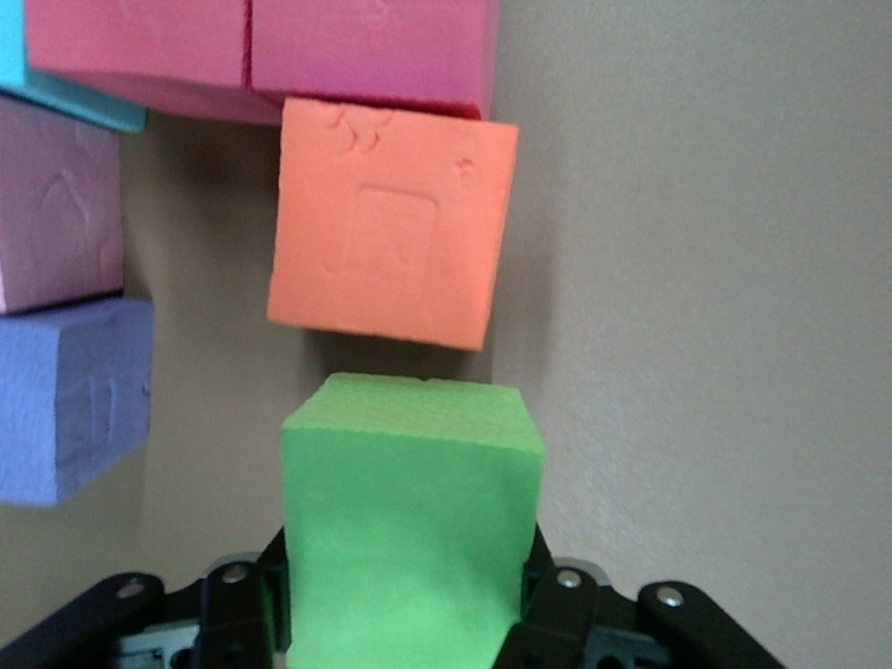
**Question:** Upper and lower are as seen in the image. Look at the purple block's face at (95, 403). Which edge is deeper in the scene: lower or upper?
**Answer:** Lower.

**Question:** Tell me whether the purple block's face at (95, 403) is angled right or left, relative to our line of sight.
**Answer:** Right.

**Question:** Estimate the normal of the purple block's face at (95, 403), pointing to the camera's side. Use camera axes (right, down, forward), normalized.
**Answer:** [0.99, 0.13, 0.06]

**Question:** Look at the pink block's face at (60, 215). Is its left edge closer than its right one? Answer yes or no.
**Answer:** Yes.

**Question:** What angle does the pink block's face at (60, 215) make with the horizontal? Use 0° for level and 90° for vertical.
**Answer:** 83 degrees.

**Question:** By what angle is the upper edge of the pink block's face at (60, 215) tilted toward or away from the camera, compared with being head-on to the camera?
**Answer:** Toward by 4 degrees.

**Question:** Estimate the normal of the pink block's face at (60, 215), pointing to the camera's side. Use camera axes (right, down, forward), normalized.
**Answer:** [1.00, 0.09, 0.04]

